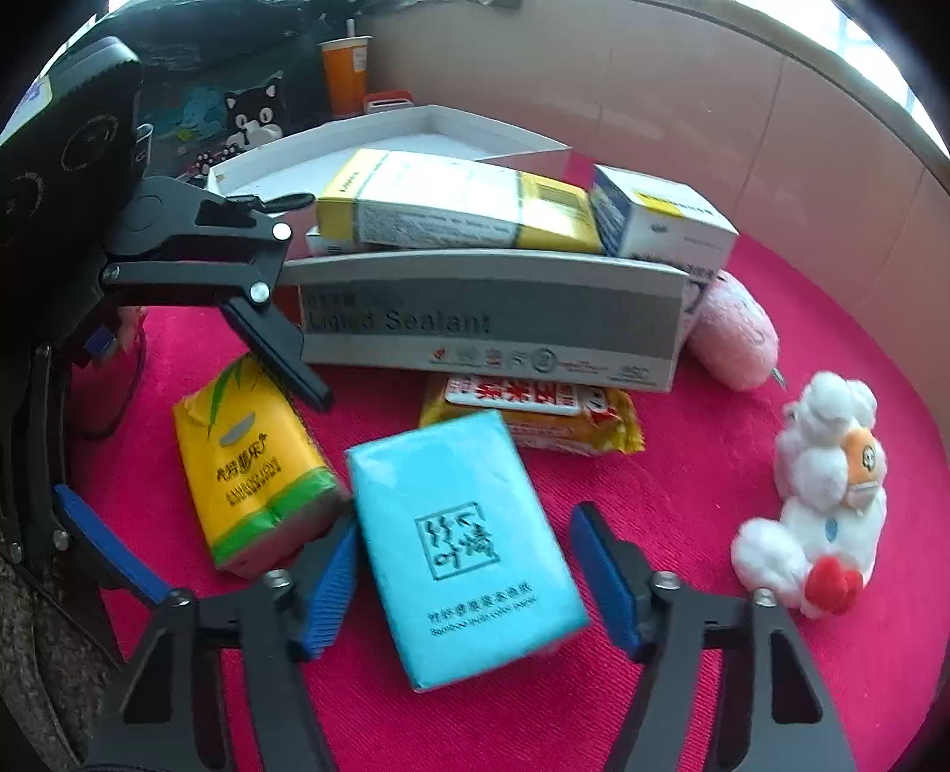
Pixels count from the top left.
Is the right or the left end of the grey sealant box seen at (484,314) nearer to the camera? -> right
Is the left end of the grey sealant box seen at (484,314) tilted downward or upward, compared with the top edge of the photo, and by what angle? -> 3 degrees up
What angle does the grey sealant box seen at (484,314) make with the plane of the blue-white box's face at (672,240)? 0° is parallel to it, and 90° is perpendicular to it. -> 16 degrees
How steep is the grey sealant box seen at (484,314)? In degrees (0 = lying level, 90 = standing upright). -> 8 degrees
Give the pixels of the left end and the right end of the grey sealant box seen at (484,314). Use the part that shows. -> (281,314) and (685,335)
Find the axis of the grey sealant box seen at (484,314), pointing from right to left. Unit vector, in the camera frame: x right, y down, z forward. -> x=-0.98, y=-0.08, z=0.18
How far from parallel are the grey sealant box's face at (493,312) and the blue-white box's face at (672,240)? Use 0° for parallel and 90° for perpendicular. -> 30 degrees
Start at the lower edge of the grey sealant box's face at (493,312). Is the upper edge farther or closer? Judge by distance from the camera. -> closer
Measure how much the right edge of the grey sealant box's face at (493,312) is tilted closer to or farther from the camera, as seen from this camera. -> 9 degrees closer
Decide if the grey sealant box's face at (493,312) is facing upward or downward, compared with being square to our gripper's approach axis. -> down
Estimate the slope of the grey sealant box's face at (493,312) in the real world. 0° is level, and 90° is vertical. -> 62 degrees
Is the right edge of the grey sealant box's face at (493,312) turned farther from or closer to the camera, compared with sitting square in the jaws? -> closer
